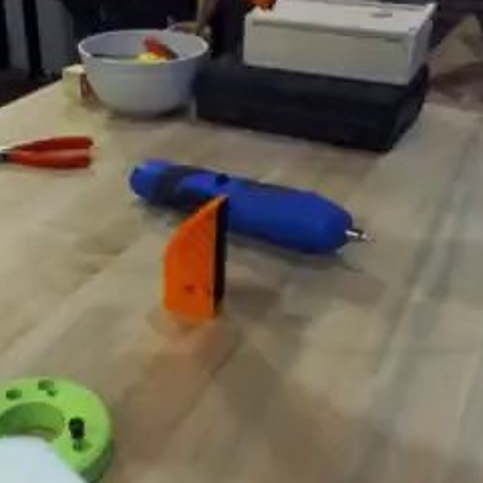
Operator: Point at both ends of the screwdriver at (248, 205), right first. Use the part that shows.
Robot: (366, 239) and (132, 170)
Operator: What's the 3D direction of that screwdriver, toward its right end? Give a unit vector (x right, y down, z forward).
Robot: [0.83, 0.27, -0.48]
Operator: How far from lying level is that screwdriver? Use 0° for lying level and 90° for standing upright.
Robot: 1°
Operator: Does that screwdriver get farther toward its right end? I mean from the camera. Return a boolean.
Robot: false
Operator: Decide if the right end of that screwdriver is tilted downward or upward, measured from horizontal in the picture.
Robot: down
